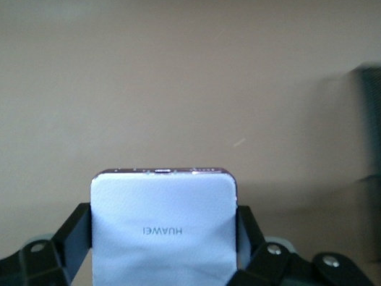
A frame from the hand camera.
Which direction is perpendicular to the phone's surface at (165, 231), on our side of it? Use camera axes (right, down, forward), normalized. (-0.01, 0.04, -1.00)
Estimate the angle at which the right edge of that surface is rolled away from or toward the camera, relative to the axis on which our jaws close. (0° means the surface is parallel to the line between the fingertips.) toward the camera by 2°
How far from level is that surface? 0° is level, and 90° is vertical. 6°
